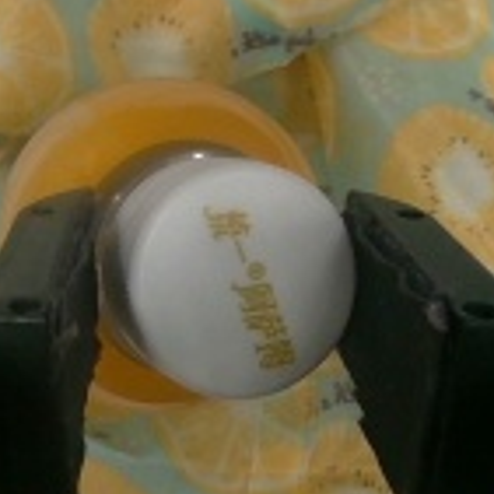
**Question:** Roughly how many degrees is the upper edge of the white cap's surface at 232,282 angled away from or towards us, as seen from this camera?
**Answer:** 0 degrees

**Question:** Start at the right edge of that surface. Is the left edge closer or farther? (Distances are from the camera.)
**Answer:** closer

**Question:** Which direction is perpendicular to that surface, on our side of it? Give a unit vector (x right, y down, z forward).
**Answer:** [0.27, -0.04, -0.96]

